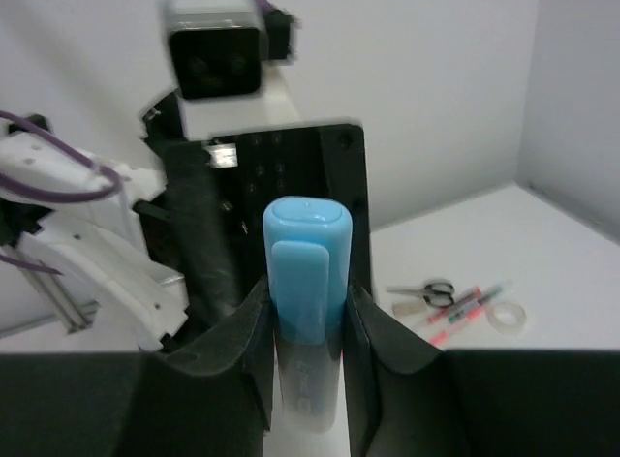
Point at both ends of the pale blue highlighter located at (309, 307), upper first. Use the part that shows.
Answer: (311, 197) and (307, 431)
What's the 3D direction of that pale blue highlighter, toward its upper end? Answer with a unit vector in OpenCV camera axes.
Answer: x=0.01, y=-0.82, z=-0.57
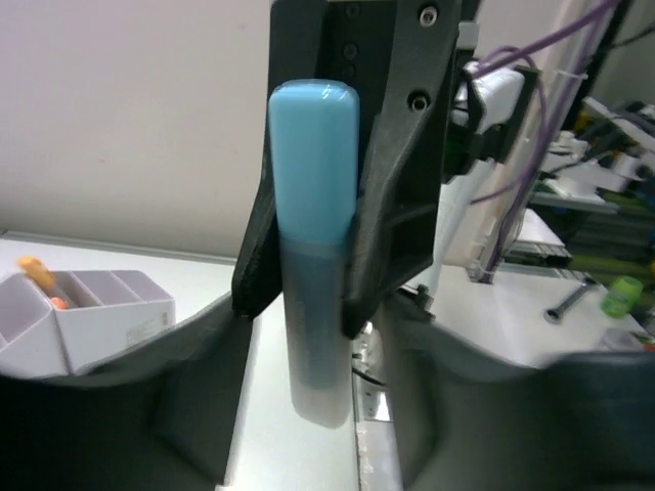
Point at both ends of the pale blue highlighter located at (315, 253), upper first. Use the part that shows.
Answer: (316, 80) and (314, 427)
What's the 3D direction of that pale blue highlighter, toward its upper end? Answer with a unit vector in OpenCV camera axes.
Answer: x=0.02, y=-0.89, z=-0.45
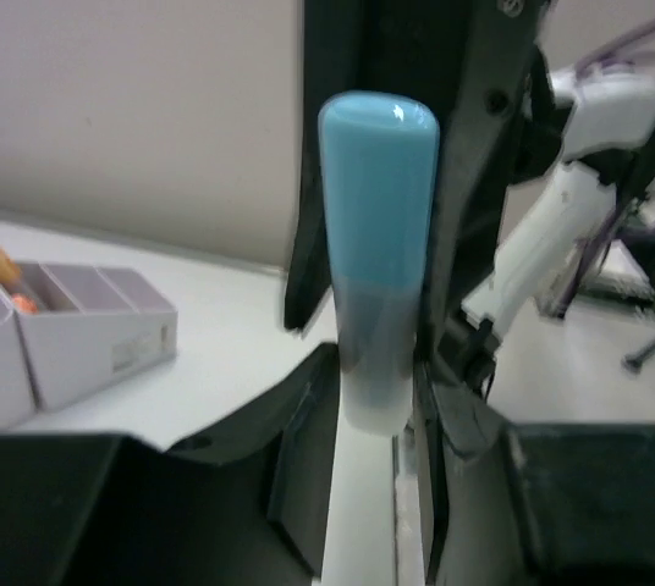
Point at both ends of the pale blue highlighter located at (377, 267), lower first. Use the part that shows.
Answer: (375, 435) and (379, 92)
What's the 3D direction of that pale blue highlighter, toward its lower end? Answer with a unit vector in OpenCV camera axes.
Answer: x=0.06, y=0.75, z=0.66
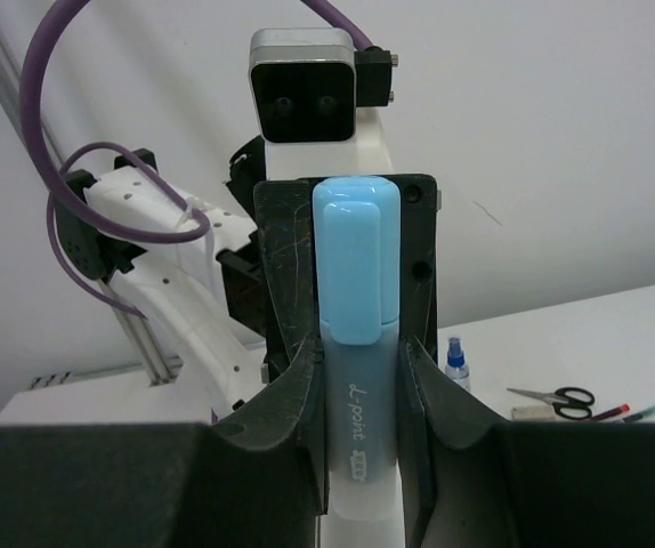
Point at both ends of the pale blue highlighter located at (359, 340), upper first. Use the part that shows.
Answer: (351, 176) and (369, 520)
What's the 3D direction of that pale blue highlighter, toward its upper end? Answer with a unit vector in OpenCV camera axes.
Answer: x=-0.07, y=-0.96, z=-0.28
